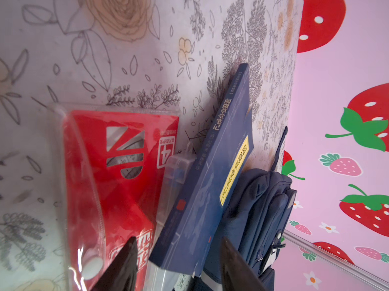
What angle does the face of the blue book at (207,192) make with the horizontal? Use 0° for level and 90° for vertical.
10 deg.
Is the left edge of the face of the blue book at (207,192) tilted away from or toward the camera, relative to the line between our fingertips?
Toward.
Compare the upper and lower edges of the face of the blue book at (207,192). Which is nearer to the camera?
Upper.
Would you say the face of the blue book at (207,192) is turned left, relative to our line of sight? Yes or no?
No.
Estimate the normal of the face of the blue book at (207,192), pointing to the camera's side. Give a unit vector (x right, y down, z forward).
x=0.87, y=0.21, z=-0.44
